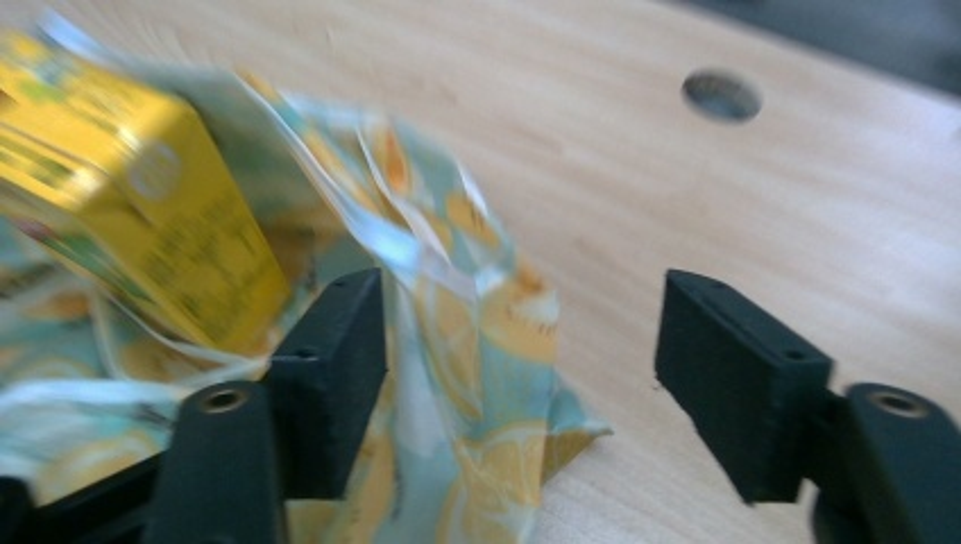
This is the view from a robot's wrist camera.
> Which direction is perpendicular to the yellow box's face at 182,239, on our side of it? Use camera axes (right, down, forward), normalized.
(0.88, 0.41, -0.23)
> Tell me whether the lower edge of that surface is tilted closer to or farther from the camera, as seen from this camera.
Farther.
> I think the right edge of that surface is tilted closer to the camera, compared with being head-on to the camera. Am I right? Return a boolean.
False
